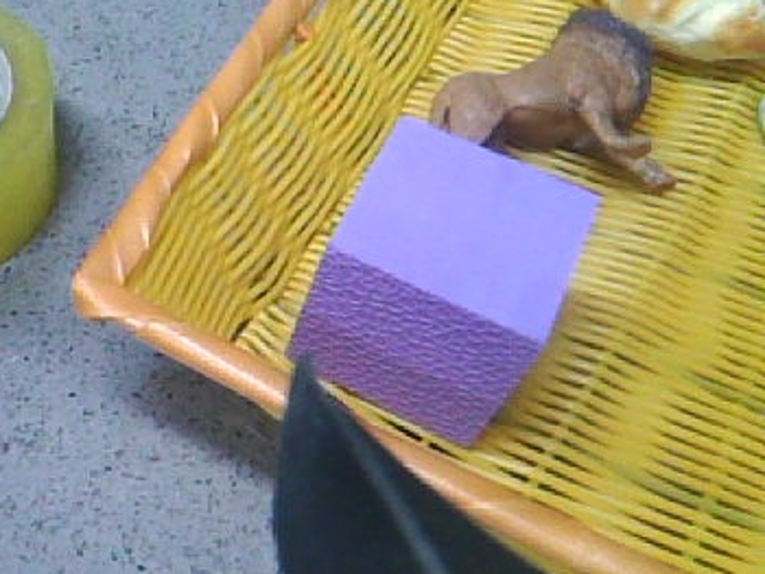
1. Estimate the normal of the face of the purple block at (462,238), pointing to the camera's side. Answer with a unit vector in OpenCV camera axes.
x=0.25, y=-0.56, z=-0.79
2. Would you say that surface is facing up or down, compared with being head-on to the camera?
up
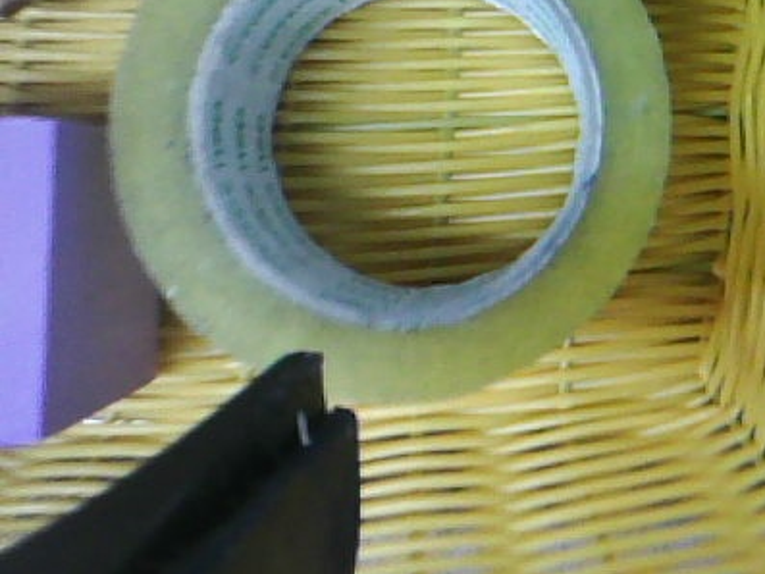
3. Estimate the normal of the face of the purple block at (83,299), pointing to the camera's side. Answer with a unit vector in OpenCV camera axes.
x=0.99, y=0.03, z=-0.16
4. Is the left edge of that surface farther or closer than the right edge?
closer
